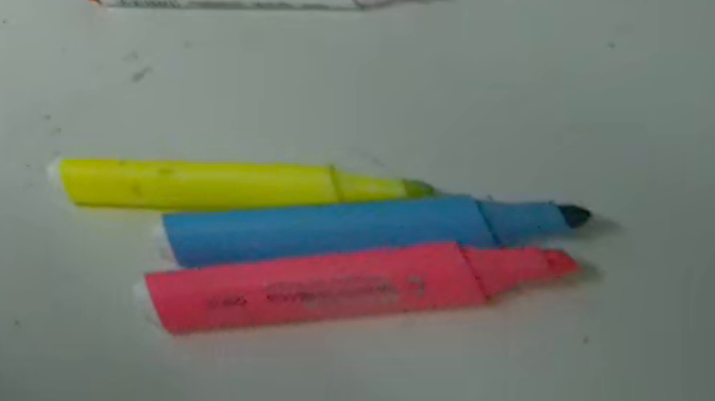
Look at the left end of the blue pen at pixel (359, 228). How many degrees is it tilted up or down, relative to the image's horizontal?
3° down.
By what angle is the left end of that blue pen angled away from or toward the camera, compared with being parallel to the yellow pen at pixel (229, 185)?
8° toward the camera.
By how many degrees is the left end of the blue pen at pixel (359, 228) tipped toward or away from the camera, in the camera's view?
0°.
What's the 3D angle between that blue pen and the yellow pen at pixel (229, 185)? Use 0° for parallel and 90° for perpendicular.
9°.
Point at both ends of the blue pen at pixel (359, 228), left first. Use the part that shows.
(163, 239) and (590, 215)
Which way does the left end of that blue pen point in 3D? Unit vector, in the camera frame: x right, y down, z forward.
(-0.97, 0.26, -0.01)
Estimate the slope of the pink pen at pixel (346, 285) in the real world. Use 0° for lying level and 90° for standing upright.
1°.
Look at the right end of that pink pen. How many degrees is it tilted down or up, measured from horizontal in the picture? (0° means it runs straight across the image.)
6° up.
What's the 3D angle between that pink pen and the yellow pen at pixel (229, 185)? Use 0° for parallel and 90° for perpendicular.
12°.
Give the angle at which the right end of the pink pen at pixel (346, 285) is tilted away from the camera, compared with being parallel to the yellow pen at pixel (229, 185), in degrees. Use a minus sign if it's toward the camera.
8
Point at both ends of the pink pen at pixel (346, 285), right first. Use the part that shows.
(577, 262) and (148, 305)
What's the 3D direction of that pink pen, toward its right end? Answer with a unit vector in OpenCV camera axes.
(0.95, -0.31, 0.01)
